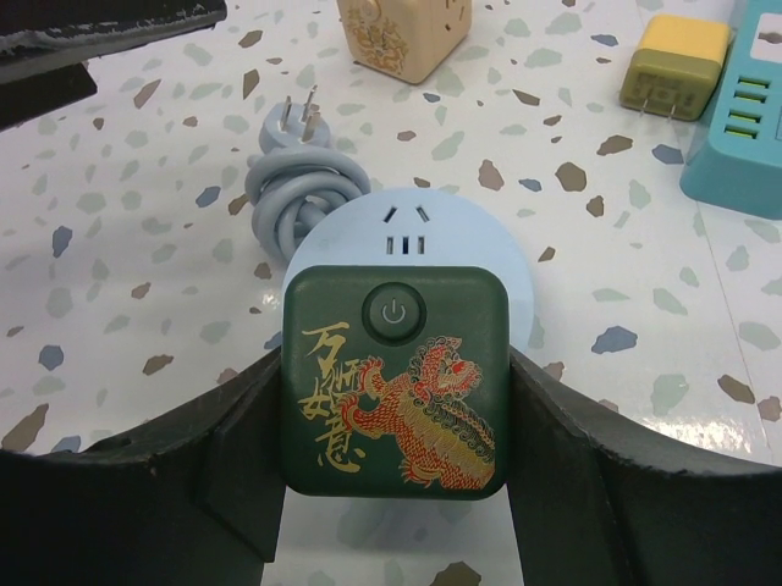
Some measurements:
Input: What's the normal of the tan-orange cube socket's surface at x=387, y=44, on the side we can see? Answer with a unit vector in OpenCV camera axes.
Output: x=-0.58, y=0.77, z=-0.27
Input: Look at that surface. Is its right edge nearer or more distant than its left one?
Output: nearer
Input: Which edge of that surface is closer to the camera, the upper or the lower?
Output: upper
